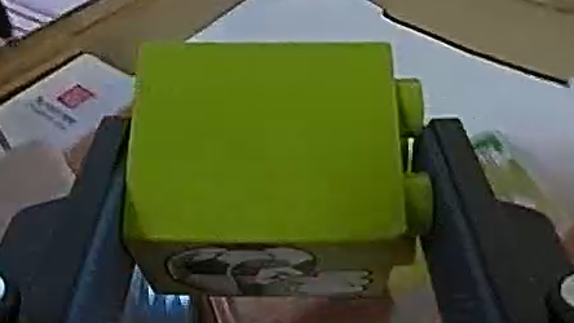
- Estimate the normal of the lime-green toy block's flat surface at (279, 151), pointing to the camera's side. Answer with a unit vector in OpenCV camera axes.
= [-0.02, -0.31, -0.95]
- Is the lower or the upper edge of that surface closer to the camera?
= Lower.
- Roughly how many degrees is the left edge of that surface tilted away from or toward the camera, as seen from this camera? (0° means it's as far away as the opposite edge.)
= 1 deg away.
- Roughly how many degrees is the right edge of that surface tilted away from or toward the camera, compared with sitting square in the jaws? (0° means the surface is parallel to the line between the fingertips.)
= 2 deg toward.
